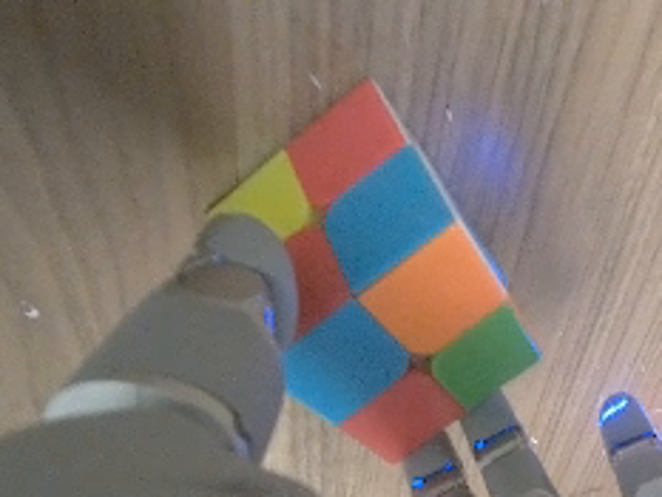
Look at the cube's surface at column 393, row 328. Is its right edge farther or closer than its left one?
Farther
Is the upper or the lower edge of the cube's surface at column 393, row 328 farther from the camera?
Lower
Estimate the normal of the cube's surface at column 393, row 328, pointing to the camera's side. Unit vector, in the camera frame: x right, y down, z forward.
(0.22, 0.52, -0.83)
